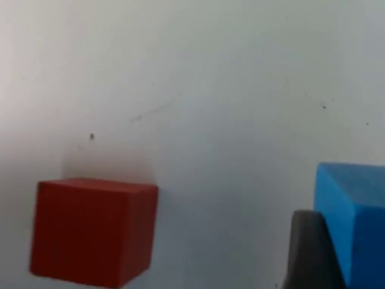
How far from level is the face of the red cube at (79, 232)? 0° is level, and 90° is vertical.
1°.
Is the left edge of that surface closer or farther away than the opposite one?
Farther away.
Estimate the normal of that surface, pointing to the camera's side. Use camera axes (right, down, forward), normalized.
(-0.23, 0.01, -0.97)
